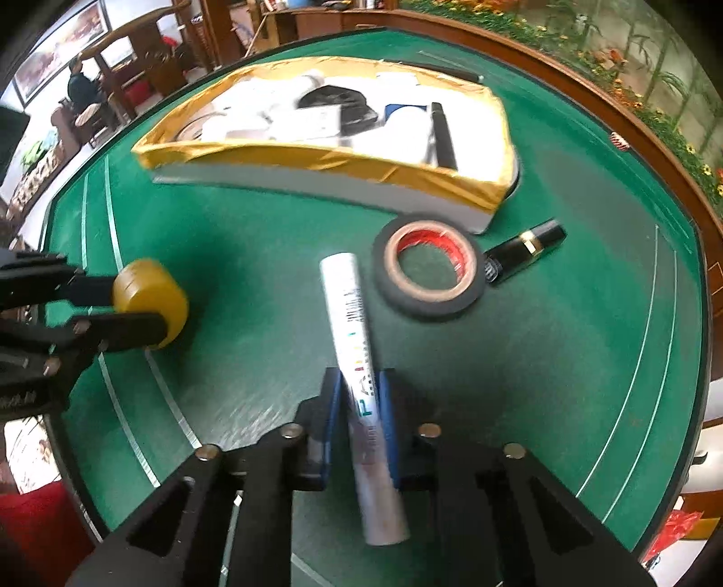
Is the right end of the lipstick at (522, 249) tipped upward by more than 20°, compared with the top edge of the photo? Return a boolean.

true

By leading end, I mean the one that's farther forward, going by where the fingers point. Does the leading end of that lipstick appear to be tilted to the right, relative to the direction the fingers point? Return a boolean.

true

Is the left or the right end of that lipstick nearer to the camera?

the left end

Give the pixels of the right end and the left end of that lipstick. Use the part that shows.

(561, 224) and (483, 275)

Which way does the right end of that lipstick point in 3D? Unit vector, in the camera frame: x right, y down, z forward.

[0.87, -0.47, 0.16]

